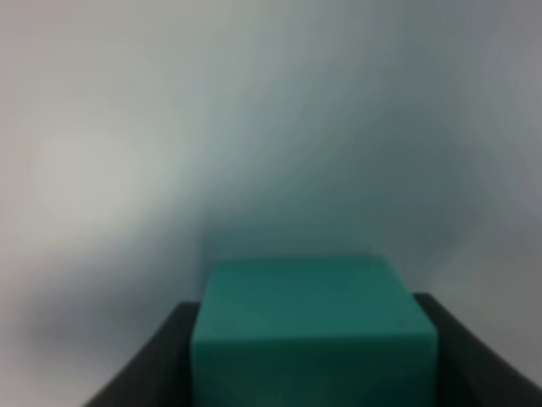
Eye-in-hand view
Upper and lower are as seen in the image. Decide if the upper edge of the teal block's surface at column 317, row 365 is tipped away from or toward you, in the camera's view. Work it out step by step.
Normal (right, down, forward): (0.04, 0.20, -0.98)
Result: Toward

